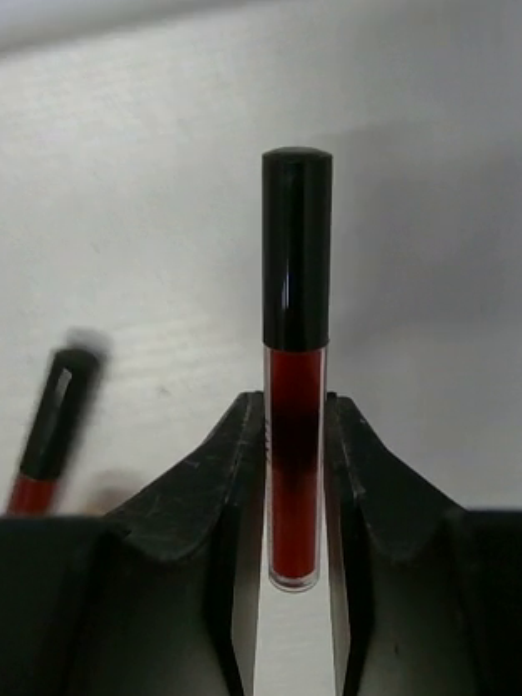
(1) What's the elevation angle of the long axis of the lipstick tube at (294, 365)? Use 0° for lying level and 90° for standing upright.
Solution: 0 deg
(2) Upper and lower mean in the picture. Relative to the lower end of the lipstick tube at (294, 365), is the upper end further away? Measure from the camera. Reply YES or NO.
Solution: NO
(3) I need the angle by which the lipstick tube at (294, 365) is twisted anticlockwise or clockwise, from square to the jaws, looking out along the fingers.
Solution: 1 deg clockwise
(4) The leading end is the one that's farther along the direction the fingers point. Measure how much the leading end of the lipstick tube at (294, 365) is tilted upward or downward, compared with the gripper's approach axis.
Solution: 60 deg up
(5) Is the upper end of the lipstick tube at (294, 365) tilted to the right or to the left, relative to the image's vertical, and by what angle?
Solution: 0 deg
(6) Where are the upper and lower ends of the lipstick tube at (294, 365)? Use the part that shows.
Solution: (295, 149) and (293, 591)
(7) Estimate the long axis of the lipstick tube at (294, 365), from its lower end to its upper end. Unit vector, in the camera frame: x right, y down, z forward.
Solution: (-0.01, -0.93, -0.37)
